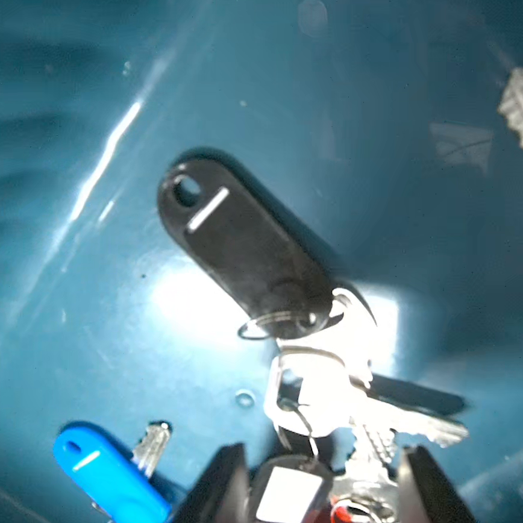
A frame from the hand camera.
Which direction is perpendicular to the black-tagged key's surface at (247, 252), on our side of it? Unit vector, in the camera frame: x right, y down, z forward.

x=-0.26, y=0.43, z=-0.86

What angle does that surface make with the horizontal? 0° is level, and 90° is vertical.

4°

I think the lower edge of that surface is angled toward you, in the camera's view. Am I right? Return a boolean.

false

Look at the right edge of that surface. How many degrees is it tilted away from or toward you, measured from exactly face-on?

18° toward

